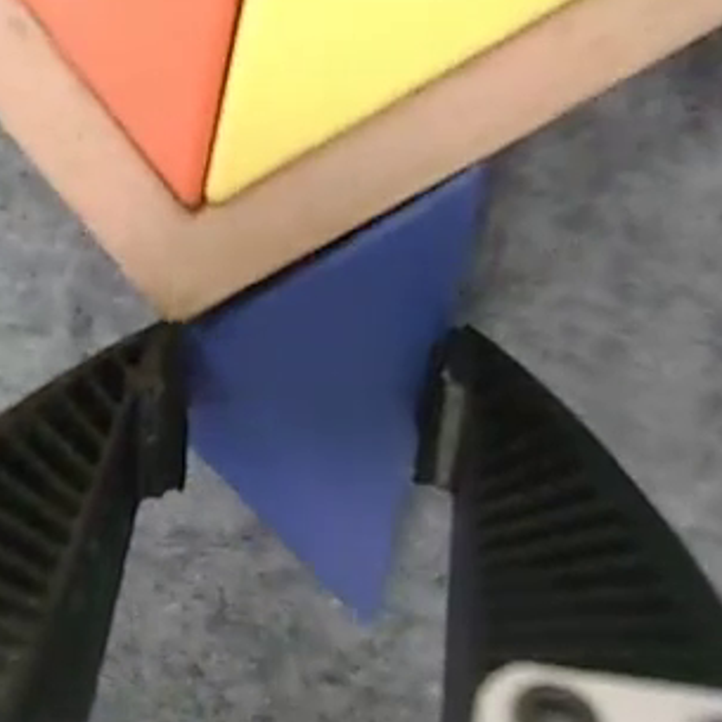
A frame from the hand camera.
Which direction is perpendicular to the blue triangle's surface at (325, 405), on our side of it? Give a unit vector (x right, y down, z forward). x=0.06, y=0.63, z=-0.77
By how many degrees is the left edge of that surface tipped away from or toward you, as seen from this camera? 2° toward
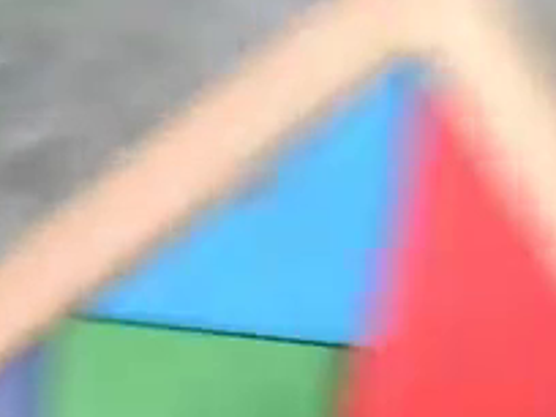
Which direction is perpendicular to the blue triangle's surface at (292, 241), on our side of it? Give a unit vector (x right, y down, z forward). x=0.04, y=-0.03, z=-1.00
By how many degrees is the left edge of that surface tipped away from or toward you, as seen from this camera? 3° toward
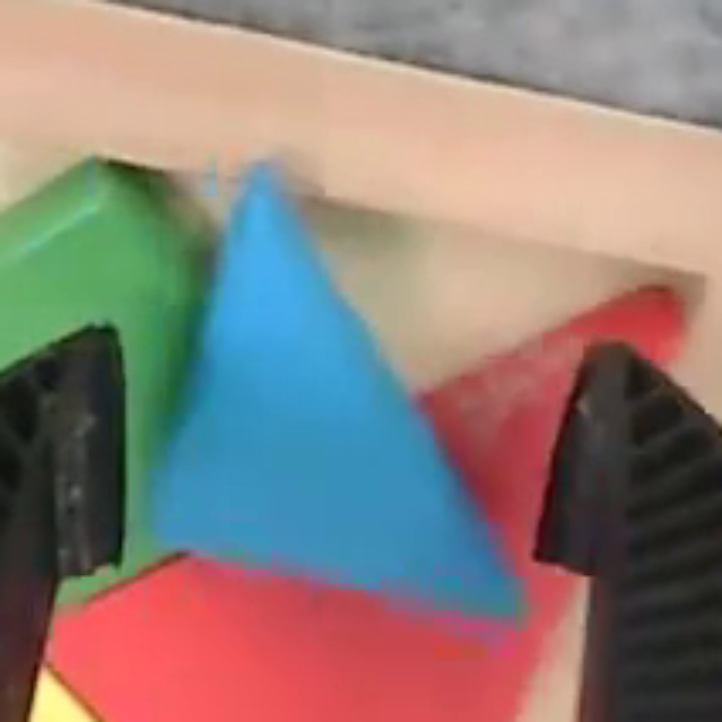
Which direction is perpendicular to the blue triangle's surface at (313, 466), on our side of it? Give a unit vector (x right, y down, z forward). x=0.03, y=0.51, z=-0.86
